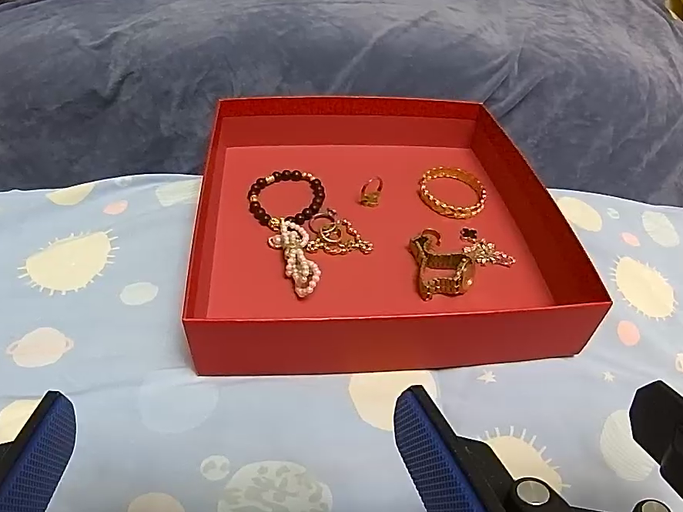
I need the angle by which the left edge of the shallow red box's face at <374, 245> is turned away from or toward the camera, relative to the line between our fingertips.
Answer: Away by 5 deg.
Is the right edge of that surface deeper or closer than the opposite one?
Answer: Deeper.
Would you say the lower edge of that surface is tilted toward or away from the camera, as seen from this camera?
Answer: Toward.
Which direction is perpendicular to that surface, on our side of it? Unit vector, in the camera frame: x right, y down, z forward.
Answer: [0.09, -0.71, -0.70]
